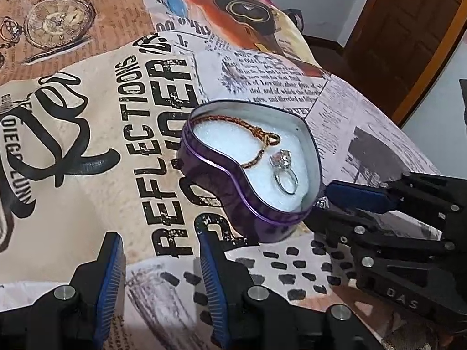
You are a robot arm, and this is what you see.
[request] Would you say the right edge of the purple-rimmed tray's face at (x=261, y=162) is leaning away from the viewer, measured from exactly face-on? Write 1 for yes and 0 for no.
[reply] 1
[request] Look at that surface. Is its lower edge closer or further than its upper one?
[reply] Closer
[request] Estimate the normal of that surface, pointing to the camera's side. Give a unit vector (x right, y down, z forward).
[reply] (0.25, -0.63, -0.73)
